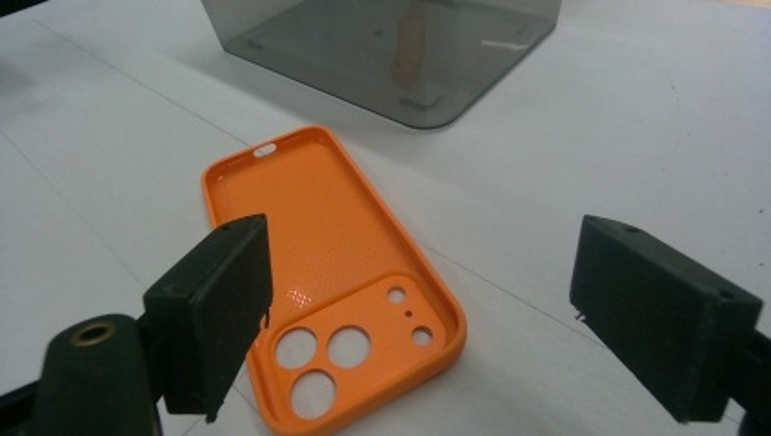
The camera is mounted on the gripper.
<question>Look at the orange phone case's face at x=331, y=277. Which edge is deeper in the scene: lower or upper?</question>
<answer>Upper.</answer>
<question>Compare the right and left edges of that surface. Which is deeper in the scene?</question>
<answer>Left.</answer>
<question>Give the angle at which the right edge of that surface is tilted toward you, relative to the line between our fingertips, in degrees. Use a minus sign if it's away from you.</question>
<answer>8</answer>
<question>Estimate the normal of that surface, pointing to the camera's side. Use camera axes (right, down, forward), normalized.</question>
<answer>x=-0.13, y=-0.63, z=-0.77</answer>
